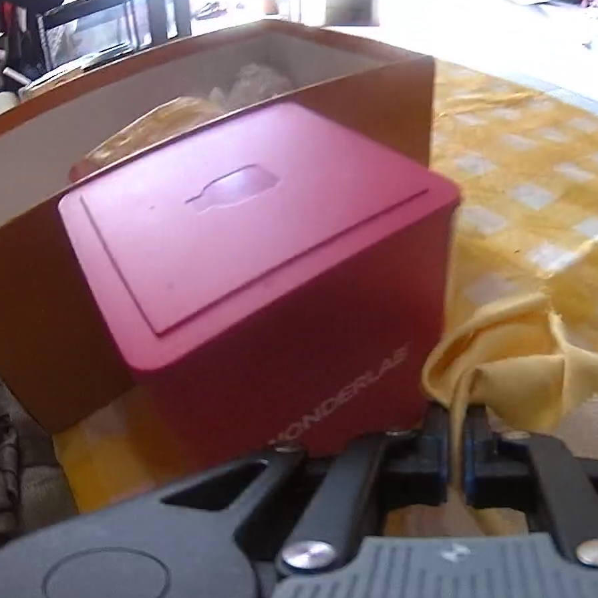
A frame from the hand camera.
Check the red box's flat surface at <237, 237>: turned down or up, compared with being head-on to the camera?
up

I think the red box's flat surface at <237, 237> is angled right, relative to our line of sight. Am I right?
no

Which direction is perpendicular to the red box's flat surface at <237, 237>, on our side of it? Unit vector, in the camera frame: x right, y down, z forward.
[-0.14, -0.72, -0.68]

